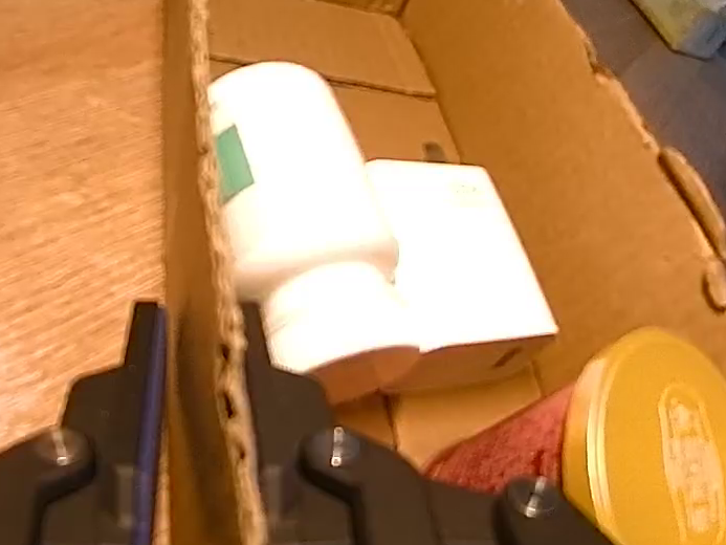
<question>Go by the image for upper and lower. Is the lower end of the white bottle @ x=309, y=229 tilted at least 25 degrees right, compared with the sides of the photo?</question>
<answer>no</answer>
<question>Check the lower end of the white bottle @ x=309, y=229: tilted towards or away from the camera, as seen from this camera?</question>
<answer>towards the camera</answer>
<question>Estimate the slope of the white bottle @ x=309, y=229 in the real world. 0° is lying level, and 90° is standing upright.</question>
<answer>6 degrees</answer>
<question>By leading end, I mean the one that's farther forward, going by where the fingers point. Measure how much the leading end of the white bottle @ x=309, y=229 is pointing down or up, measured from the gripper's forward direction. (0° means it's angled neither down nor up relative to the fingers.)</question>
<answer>40 degrees up</answer>
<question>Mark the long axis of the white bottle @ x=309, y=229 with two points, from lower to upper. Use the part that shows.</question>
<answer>x=357, y=398 and x=257, y=61</answer>
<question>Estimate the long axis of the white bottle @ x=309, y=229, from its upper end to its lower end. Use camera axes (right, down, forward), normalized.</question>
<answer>[0.29, 0.89, -0.35]</answer>
